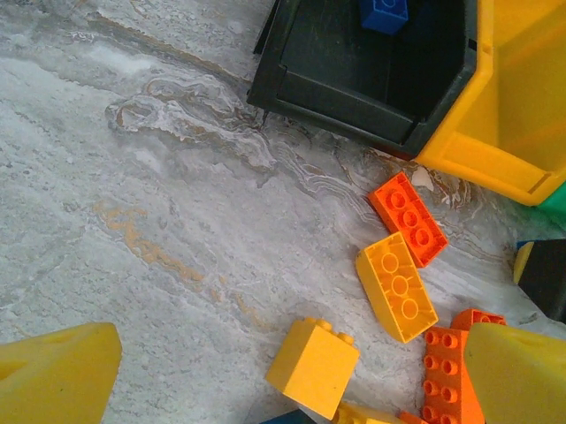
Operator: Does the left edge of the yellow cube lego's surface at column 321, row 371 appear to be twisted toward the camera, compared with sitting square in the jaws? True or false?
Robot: true
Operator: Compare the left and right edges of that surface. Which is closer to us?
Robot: left
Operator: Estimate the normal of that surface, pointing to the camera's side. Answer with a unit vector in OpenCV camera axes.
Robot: [0.32, -0.22, -0.92]
